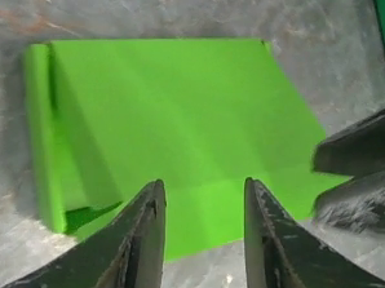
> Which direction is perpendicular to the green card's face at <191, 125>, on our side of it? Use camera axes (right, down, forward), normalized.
[0.38, -0.60, -0.70]
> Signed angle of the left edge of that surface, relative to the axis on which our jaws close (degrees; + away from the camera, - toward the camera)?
-24
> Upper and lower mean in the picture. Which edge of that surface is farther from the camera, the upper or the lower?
the upper edge
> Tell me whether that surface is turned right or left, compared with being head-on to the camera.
right
